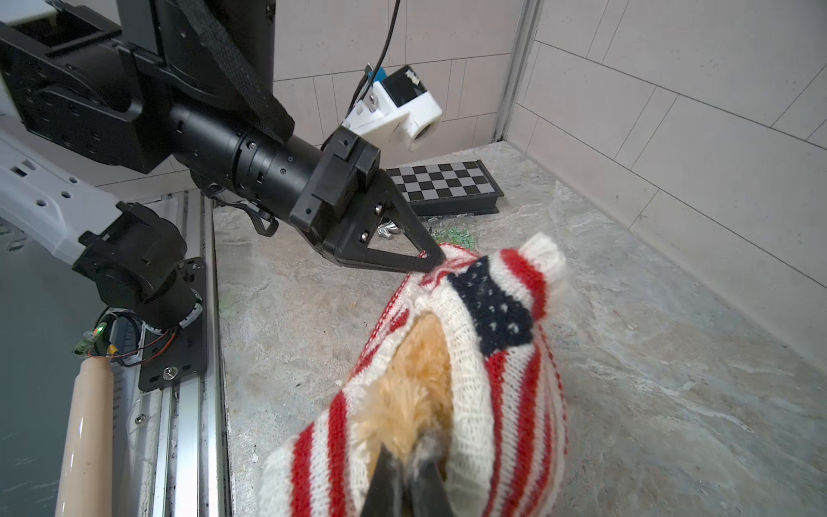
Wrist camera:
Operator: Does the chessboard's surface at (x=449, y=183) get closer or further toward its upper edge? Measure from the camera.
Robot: further
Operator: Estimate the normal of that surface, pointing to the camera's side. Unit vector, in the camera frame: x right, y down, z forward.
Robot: x=0.05, y=-0.69, z=-0.72
